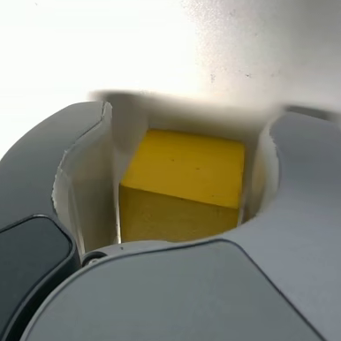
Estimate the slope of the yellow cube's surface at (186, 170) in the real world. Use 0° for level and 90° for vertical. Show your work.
Normal (right, down, forward): [0.05, -0.80, -0.60]
Up: [-0.22, 0.59, -0.78]
Result: 89 degrees
